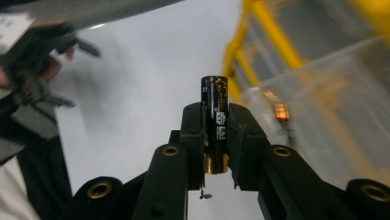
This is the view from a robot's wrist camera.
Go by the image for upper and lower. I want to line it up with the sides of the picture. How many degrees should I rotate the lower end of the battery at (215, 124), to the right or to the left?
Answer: Turn it 1 degree left
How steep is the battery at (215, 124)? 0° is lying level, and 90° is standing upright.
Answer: 22 degrees
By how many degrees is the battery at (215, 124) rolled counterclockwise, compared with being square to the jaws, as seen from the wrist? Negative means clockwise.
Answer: 1
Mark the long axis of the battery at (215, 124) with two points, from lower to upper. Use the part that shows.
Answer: (215, 173) and (214, 76)
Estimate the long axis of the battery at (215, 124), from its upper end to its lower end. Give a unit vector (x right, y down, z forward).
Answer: x=0.02, y=1.00, z=0.06
